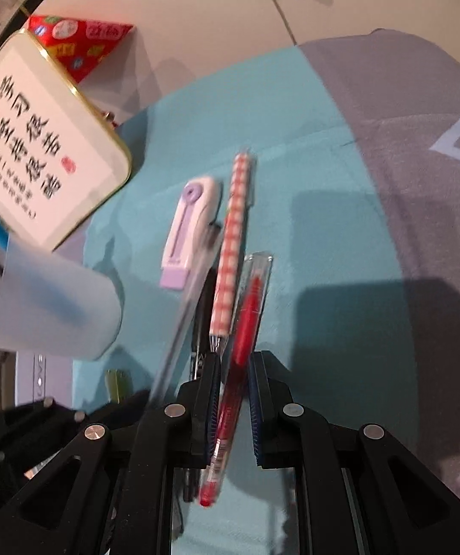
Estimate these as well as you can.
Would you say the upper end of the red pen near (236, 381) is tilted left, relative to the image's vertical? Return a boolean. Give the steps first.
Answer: Ends: upper (260, 252); lower (208, 507)
Result: False
